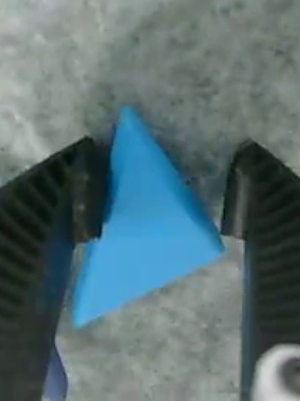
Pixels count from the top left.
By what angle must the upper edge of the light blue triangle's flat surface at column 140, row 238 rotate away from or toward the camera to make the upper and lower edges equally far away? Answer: turn it away from the camera by 39°
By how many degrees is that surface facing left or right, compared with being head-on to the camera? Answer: left by 7°
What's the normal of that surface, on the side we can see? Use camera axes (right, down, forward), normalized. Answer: (-0.08, 0.59, -0.81)
